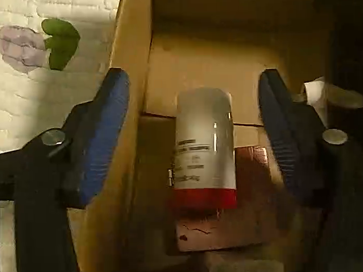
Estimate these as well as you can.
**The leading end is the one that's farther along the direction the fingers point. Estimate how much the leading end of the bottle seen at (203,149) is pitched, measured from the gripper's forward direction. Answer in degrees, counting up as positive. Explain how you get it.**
Ends: upper (203,87); lower (203,211)
Axis, lower to upper (right, down, forward): [0.02, -0.99, 0.16]
Fingers: [0.02, -0.65, 0.76]
Result: 40

